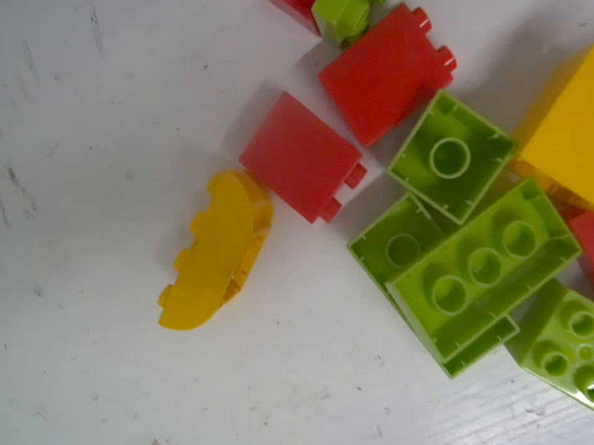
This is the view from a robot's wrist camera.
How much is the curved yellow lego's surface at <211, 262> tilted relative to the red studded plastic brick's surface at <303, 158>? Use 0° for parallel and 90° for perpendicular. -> 1 degree
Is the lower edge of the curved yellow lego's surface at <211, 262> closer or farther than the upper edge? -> Farther
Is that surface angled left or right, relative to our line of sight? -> Left
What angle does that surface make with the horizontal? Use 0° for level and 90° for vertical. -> 0 degrees
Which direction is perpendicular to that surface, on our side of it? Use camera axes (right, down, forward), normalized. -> [-0.19, 0.11, -0.98]
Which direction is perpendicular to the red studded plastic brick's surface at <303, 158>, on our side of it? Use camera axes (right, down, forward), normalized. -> [-0.20, 0.11, -0.97]
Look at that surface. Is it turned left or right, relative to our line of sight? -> Left
